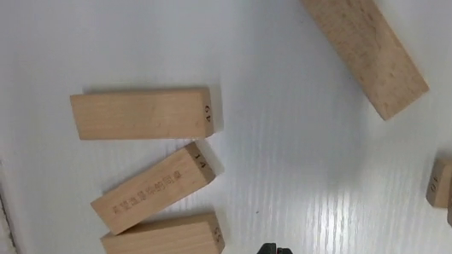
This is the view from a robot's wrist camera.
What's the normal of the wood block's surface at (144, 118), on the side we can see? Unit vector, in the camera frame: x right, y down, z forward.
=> [-0.25, 0.13, -0.96]
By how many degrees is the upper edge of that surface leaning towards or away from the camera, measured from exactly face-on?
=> Towards by 8°
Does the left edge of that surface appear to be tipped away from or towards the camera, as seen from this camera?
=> Away
